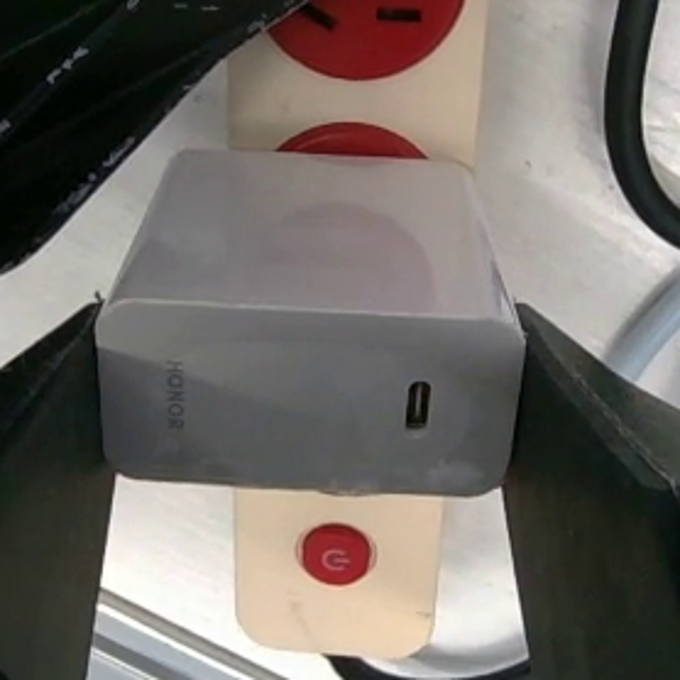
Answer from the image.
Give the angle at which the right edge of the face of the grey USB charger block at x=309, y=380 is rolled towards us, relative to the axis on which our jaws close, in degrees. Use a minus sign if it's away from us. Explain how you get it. Normal (right, down, forward): x=-0.01, y=0.49, z=-0.87
Line between the fingertips: x=1.00, y=0.00, z=0.02
Result: 2
